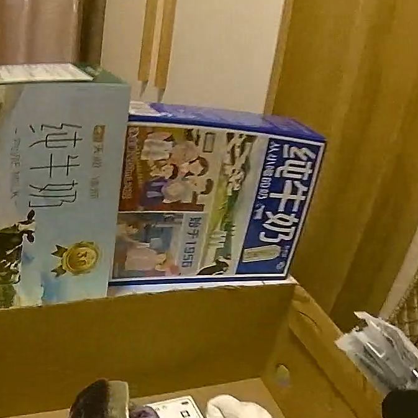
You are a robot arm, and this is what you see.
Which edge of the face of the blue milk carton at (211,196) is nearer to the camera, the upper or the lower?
upper

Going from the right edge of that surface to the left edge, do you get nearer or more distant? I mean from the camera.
nearer

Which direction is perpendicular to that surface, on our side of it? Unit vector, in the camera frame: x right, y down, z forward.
(0.37, 0.43, -0.83)

